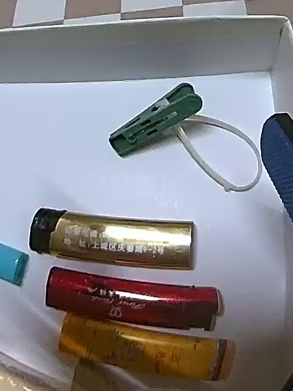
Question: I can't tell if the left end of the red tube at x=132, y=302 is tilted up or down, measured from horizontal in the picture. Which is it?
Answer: up

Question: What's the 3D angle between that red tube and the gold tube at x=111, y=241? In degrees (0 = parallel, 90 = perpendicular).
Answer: 2°

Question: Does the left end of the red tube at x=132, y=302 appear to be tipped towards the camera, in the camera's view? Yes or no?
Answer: no

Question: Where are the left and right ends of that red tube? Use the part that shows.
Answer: x=46, y=284 and x=219, y=310

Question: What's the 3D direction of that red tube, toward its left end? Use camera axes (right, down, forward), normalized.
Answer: [-0.98, -0.11, 0.16]

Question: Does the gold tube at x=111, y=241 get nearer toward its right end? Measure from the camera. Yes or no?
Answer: yes

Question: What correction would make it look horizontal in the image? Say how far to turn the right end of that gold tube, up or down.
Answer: turn it 7° up

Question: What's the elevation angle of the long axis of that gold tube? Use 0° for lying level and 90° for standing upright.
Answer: 1°

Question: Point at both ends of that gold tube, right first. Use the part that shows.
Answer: x=193, y=248 and x=30, y=228

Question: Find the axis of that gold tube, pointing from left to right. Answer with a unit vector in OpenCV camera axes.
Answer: [0.99, 0.08, -0.15]

